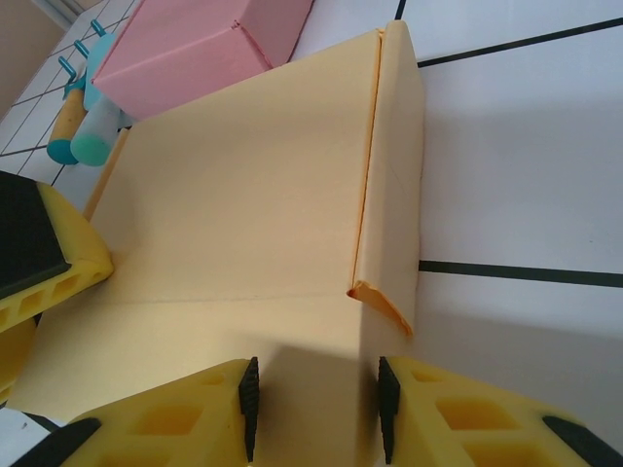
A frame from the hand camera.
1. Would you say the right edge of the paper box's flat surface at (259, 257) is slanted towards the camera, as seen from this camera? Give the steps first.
Normal (right, down, forward): x=-0.50, y=-0.43, z=-0.75
Result: yes
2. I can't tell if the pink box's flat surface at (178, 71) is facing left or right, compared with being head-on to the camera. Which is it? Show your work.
Normal (right, down, forward): x=-0.31, y=0.85, z=-0.43
Result: left
